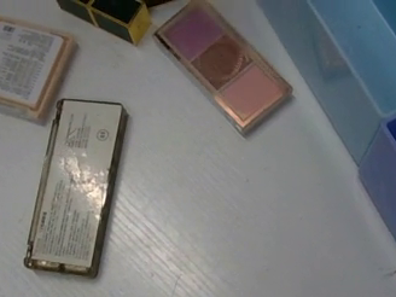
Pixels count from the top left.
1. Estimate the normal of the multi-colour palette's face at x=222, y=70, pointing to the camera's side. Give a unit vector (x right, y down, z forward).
[-0.14, -0.42, -0.90]
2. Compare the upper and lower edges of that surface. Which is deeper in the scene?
the upper edge
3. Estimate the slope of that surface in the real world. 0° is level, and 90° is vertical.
1°
